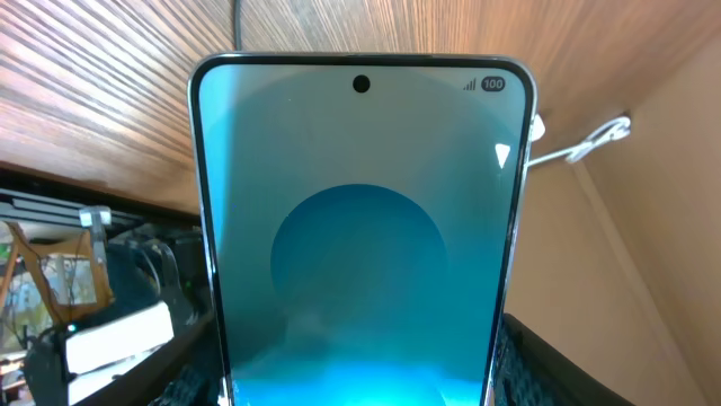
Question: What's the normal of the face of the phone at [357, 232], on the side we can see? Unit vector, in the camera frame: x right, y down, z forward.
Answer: [-0.02, 0.27, -0.96]

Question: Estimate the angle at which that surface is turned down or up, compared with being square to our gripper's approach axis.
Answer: up by 10 deg

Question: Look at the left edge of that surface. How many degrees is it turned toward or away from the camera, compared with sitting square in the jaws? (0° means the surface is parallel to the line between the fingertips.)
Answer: away by 1 deg

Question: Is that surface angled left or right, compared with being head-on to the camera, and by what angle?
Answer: left by 2 deg

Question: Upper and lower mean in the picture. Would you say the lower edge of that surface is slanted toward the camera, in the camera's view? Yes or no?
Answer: no

